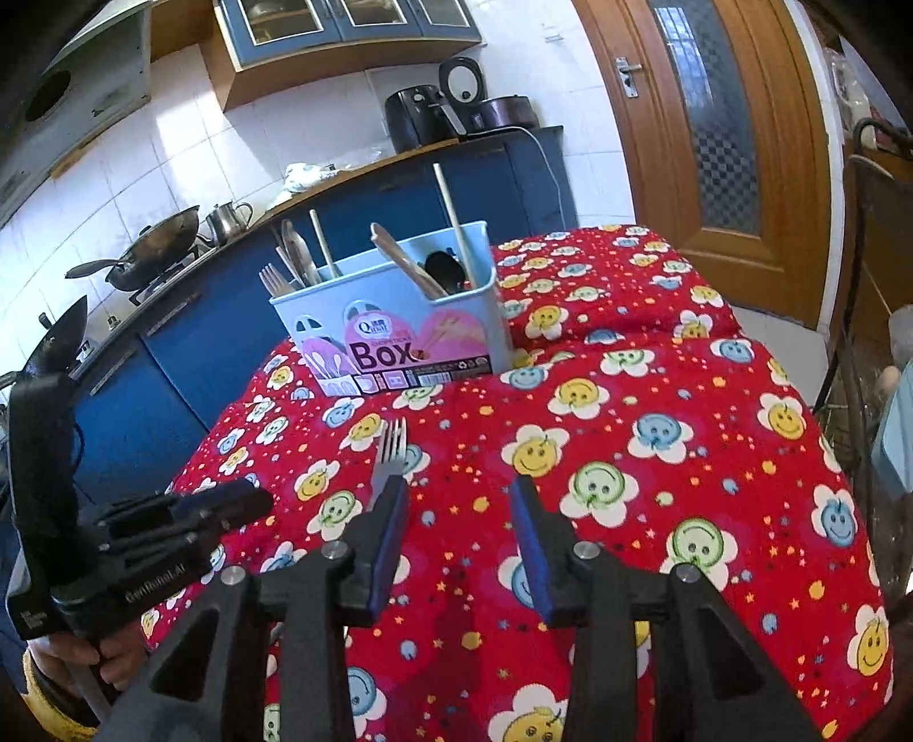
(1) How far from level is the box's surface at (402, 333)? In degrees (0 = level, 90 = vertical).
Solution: 90°
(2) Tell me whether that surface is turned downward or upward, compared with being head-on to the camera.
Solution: down
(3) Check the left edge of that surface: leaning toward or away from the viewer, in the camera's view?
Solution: away
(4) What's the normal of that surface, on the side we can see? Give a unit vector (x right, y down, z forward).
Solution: [-0.12, 0.60, -0.79]
